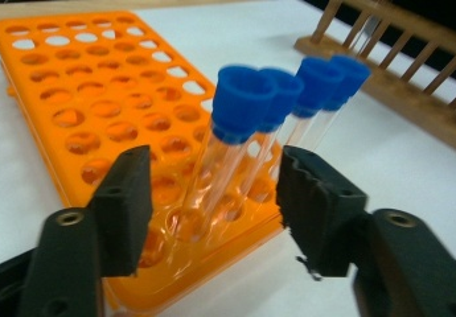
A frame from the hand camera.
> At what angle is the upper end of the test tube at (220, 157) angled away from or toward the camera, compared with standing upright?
5° toward the camera
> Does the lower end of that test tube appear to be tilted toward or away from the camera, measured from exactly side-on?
Away from the camera
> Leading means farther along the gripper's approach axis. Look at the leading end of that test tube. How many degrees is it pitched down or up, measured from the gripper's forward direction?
55° down
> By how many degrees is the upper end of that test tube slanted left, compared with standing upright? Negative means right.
0
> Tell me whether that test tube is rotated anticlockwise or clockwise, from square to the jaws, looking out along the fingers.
Clockwise
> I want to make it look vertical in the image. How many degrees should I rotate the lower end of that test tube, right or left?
Turn it 22° right
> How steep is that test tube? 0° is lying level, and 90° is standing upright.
85°
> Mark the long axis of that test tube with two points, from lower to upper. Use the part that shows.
(186, 242) and (254, 69)
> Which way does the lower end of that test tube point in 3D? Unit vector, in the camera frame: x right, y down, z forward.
x=-0.26, y=0.60, z=0.76
